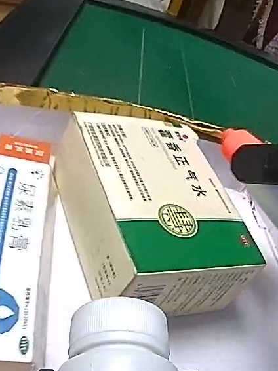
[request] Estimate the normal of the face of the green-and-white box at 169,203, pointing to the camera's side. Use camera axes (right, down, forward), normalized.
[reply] [0.36, -0.69, -0.63]
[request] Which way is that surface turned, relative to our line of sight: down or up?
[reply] up
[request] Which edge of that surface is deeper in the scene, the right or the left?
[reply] the right edge
